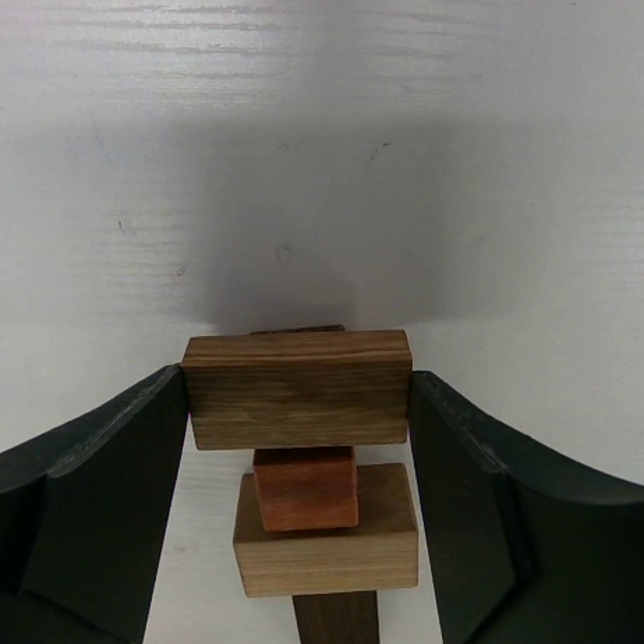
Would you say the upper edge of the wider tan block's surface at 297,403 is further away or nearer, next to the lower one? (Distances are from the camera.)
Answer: Nearer.
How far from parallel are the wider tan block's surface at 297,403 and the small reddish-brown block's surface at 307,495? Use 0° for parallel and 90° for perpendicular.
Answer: 4°.
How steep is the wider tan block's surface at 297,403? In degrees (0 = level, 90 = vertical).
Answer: 6°.
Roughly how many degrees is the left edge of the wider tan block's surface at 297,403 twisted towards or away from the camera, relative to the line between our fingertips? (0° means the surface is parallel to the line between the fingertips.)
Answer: 2° away.
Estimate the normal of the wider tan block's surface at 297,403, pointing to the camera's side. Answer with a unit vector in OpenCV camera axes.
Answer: [-0.03, 0.43, -0.90]
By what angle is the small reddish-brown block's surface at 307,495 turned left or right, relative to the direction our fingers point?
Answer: 0°.
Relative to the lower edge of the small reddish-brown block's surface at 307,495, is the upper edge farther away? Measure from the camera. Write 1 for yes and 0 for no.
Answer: 0
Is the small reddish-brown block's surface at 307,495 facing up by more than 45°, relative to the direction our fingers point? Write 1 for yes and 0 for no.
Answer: 0
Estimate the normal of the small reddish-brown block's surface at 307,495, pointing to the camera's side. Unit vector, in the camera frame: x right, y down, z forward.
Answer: [0.00, 0.48, -0.88]
